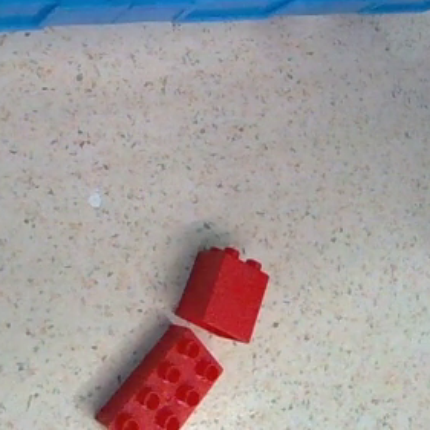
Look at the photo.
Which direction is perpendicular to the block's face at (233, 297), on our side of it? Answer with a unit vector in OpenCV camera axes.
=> (0.50, -0.05, -0.87)
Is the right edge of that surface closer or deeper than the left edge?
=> Deeper.
